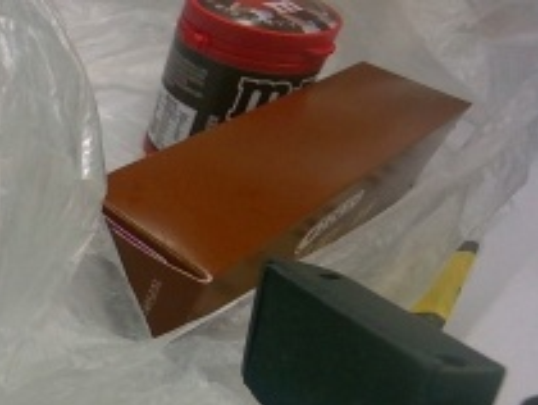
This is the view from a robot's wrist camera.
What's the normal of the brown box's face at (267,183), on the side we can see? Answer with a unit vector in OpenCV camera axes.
[0.38, -0.78, -0.50]

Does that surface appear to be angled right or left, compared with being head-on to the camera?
Right.

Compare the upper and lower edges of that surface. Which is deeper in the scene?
The upper edge.

